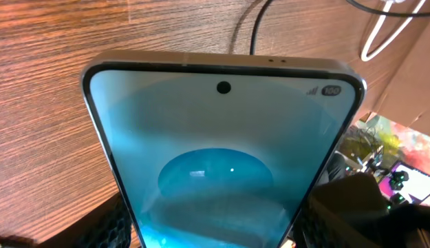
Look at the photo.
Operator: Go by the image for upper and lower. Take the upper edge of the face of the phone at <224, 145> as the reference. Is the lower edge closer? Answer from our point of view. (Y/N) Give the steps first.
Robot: Normal (right, down, forward): (0.00, 0.57, -0.82)
Result: N
